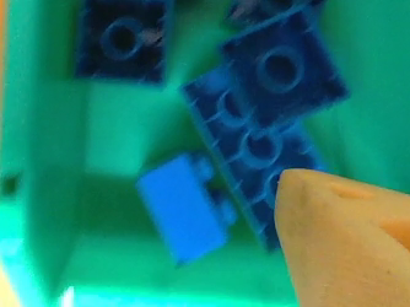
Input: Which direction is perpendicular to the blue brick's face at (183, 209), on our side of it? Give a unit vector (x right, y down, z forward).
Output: [0.08, 0.05, -1.00]
